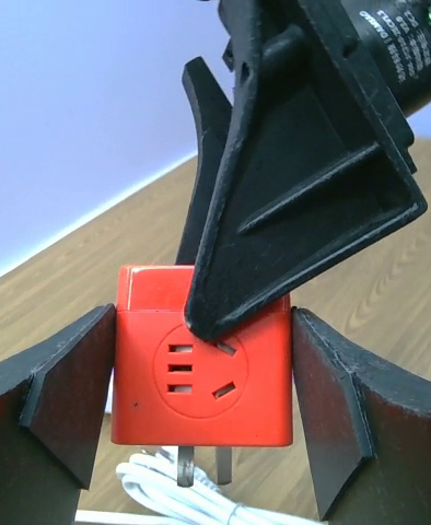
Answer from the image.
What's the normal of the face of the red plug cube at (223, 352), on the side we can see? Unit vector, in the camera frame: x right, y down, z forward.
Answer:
(-0.03, -0.20, -0.98)
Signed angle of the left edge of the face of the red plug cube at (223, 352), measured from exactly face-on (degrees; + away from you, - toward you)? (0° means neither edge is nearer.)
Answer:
1
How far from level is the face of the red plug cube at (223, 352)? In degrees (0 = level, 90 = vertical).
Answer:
45 degrees
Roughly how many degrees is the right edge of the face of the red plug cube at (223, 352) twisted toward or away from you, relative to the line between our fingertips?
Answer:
toward me by 1 degree
